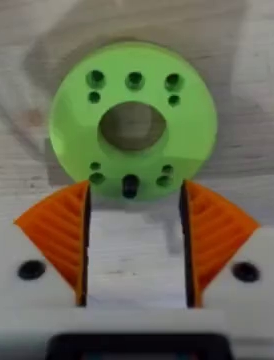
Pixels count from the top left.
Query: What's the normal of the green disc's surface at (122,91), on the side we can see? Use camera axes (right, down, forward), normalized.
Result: x=0.01, y=0.51, z=-0.86
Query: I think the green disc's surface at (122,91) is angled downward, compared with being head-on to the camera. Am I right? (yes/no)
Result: yes
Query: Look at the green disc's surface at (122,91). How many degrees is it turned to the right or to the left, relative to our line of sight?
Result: 2° to the left
